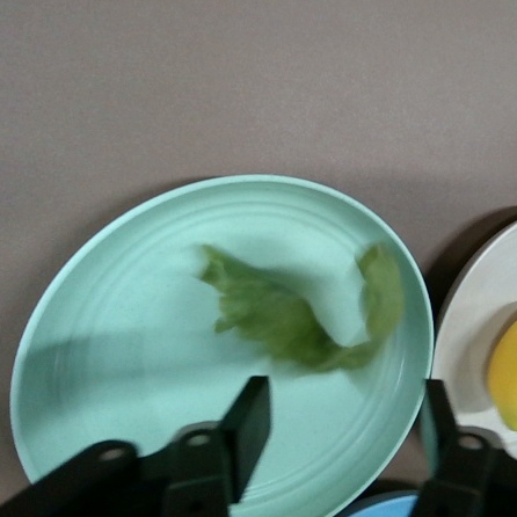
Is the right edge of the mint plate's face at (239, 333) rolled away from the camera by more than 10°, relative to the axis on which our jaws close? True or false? True.
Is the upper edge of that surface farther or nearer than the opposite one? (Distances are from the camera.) Nearer.
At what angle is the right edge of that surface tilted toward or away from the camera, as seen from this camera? 10° away from the camera.
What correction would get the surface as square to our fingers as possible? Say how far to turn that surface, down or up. Turn it 8° up.
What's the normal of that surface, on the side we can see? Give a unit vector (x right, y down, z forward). (0.19, 0.23, -0.96)
